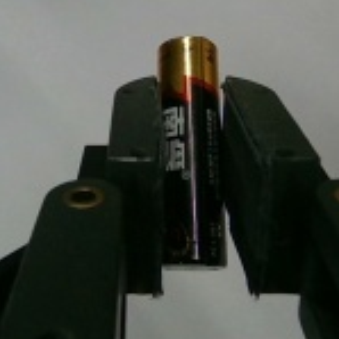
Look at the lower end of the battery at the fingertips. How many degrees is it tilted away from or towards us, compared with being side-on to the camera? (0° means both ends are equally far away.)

towards us by 25 degrees

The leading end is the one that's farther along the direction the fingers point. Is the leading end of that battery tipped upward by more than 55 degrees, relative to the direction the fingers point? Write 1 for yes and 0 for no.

0

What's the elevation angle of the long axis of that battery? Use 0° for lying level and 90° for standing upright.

4 degrees

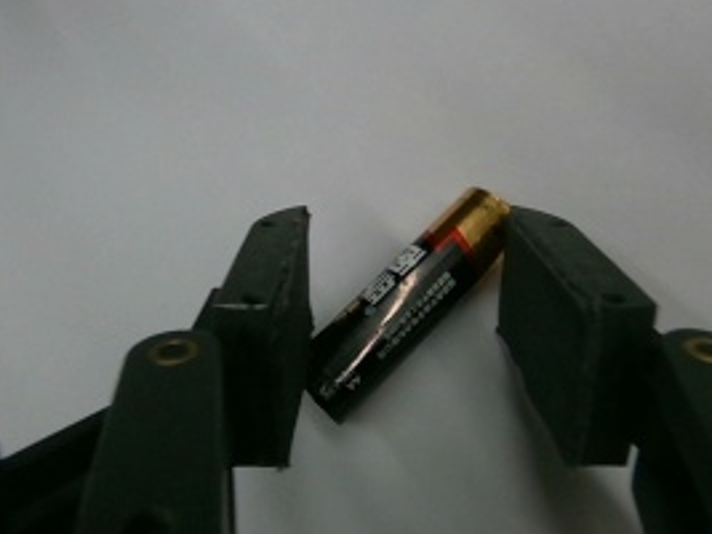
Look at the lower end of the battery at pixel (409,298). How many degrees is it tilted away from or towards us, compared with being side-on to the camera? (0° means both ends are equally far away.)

towards us by 18 degrees

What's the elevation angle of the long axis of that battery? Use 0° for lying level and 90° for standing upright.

3 degrees

